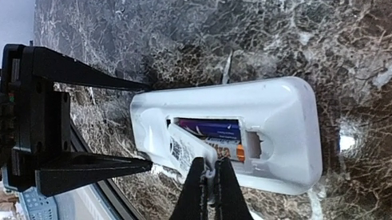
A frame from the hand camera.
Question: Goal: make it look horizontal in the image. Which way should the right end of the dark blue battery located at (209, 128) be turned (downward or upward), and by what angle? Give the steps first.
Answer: Ends: right (241, 131); left (177, 124)
Result: Turn it 7 degrees up.

